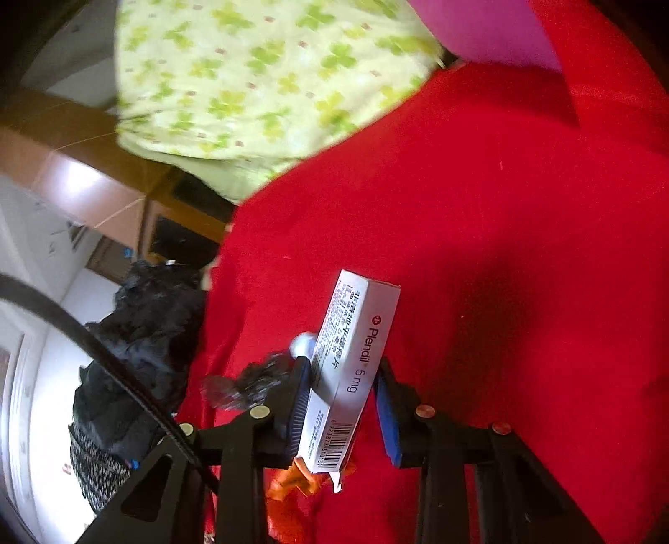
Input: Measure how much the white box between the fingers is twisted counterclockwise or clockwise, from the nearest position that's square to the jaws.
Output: 13 degrees clockwise.
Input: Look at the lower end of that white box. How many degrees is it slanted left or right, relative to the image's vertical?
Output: 14 degrees left.
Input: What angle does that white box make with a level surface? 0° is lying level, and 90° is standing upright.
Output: 11 degrees.
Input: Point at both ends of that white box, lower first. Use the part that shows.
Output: x=317, y=474 and x=366, y=275
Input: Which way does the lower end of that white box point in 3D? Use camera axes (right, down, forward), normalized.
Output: x=-0.22, y=0.97, z=-0.06
